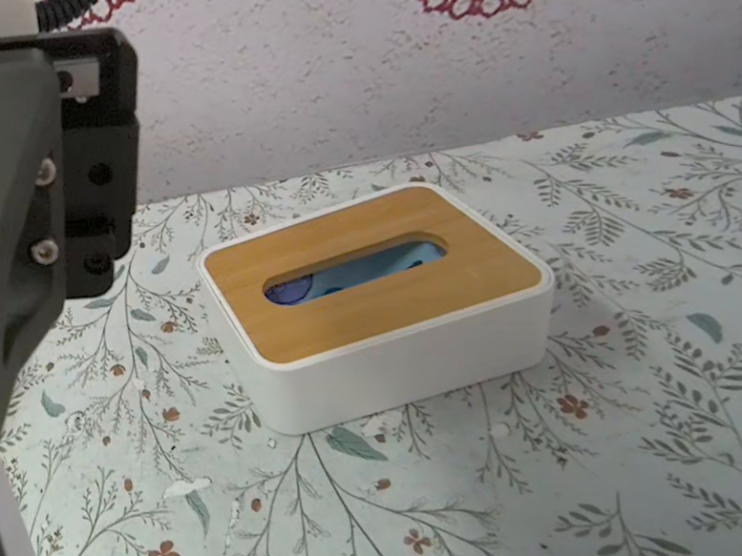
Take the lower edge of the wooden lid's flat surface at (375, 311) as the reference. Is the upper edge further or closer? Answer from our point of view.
Further
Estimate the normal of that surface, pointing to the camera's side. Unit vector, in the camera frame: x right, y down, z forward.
[0.00, -0.76, -0.65]
